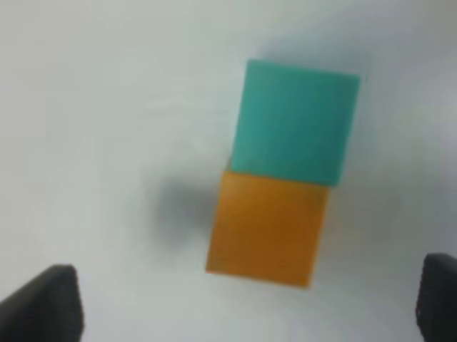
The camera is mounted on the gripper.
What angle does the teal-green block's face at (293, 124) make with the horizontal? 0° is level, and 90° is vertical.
1 degree.
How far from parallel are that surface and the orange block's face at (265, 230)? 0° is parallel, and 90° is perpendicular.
3 degrees.
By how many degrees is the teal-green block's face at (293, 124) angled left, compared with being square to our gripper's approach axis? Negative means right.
4
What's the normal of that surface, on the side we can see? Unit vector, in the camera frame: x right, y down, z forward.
[-0.04, 0.10, -0.99]
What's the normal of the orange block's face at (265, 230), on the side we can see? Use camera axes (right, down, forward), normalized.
[-0.05, 0.15, -0.99]
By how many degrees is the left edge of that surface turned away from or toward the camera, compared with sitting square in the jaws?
Away from the camera by 4 degrees.
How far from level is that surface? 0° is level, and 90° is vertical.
3 degrees.
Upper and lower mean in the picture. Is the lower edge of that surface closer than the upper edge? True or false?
False.
